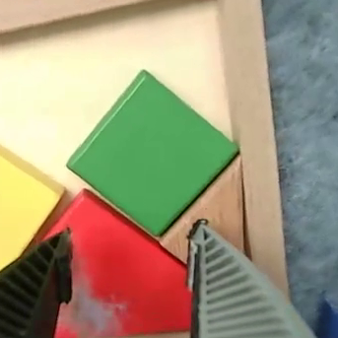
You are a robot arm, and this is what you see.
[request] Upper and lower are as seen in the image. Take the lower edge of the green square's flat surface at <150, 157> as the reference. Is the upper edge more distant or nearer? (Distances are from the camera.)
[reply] Nearer.
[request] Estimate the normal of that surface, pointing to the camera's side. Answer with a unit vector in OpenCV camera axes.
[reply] [0.13, 0.24, -0.96]
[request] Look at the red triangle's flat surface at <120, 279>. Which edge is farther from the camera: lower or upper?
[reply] Lower.
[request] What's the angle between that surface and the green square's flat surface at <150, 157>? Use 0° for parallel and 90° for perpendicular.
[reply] 2 deg.
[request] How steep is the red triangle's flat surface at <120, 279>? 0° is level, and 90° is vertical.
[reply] 2 deg.
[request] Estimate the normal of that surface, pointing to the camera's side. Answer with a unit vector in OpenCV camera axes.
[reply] [0.14, 0.22, -0.97]
